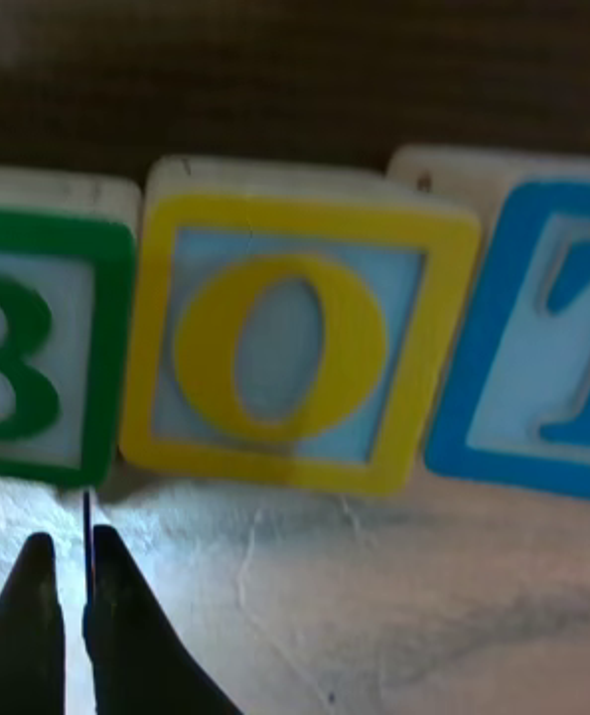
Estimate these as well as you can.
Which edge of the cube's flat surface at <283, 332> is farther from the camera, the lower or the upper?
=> The lower edge
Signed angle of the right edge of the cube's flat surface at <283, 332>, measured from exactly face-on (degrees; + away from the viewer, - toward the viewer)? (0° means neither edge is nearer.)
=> 13
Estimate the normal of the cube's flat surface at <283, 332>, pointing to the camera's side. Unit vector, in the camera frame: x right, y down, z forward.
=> x=0.22, y=0.38, z=-0.90
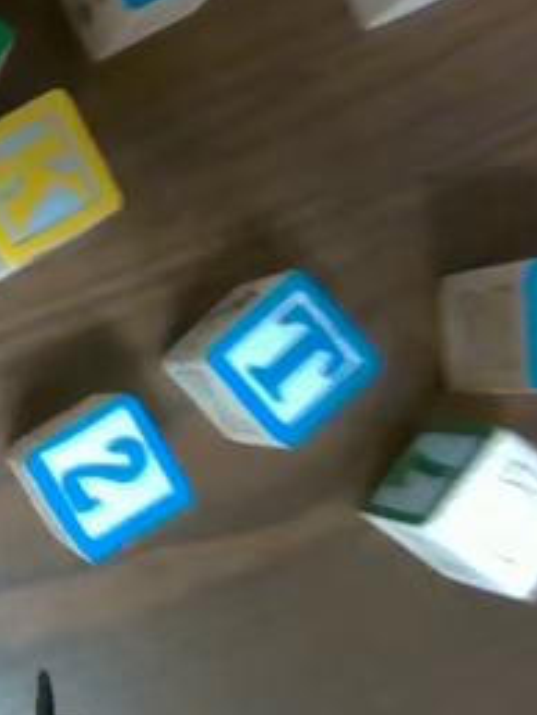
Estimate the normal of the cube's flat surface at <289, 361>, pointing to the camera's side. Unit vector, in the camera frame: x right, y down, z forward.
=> x=0.38, y=-0.04, z=-0.92
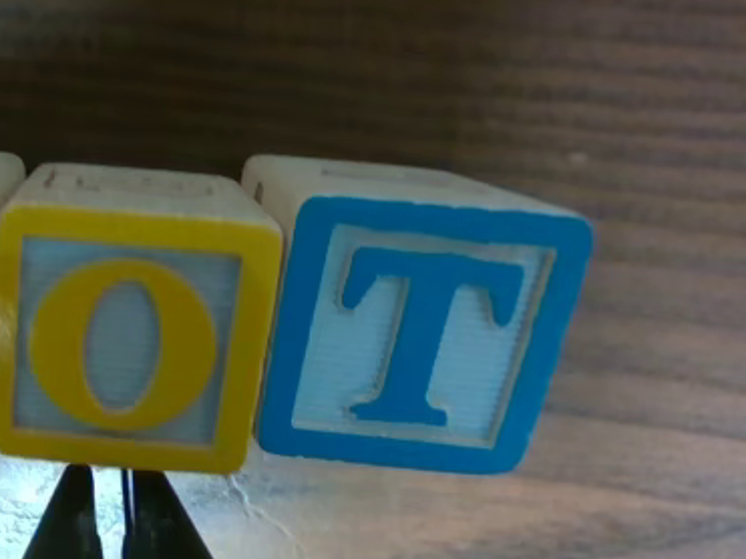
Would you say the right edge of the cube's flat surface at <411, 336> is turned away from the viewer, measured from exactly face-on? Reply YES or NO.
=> YES
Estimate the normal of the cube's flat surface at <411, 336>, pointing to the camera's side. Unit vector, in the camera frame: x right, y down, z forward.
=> x=0.34, y=0.30, z=-0.89
